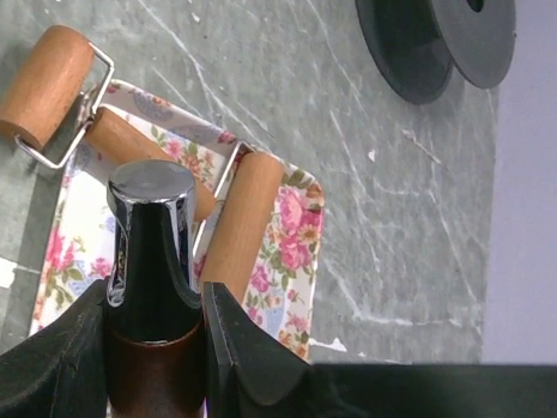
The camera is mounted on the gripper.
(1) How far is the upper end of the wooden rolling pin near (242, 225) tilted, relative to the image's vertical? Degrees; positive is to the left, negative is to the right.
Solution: -18
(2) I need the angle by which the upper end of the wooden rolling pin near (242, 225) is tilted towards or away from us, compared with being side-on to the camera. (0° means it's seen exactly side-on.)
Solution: away by 25 degrees
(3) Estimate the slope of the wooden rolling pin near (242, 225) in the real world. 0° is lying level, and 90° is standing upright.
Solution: 3 degrees
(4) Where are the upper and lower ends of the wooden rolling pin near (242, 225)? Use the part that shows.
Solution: (266, 153) and (219, 295)
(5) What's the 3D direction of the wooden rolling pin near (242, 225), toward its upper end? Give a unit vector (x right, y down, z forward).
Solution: (0.25, -0.85, 0.46)
